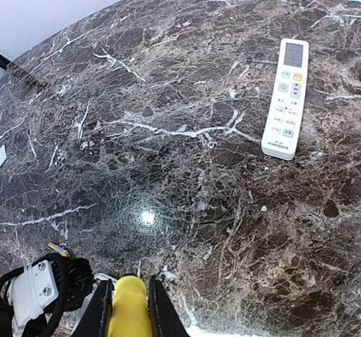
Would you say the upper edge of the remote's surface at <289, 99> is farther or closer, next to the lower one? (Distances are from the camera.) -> farther
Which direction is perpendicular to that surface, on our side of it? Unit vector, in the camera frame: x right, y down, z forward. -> (-0.36, -0.31, -0.88)
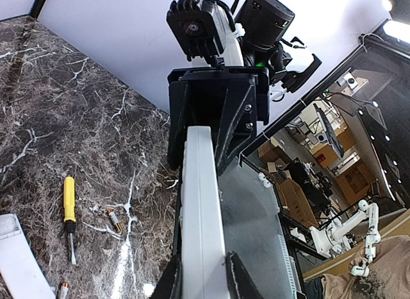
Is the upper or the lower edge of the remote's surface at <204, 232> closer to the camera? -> the lower edge
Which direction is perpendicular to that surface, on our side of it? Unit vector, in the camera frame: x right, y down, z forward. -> (0.04, -0.83, -0.56)
